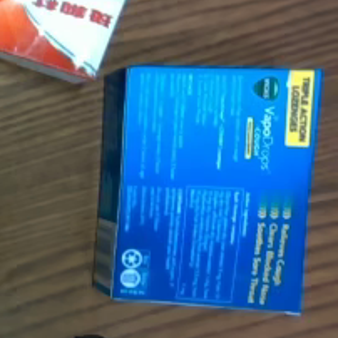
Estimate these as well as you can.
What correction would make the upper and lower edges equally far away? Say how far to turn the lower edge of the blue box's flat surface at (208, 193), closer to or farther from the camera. Turn it 4° closer to the camera
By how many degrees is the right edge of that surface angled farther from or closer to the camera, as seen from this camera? 28° farther
